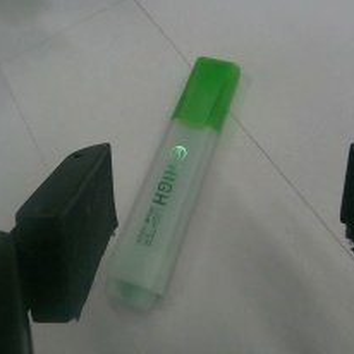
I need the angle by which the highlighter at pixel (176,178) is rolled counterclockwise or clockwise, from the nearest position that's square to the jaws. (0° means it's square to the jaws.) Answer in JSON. {"direction": "clockwise", "degrees": 25}
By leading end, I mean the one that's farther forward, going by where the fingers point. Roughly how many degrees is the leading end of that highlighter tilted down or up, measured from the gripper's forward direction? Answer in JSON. {"direction": "up", "degrees": 47}
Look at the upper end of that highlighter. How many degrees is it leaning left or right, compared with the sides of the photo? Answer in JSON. {"direction": "right", "degrees": 21}
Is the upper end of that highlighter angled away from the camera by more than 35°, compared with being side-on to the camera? nope
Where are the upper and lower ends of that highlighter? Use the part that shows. (222,59) and (127,305)
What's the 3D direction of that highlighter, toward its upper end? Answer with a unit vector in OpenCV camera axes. [0.34, -0.88, 0.32]
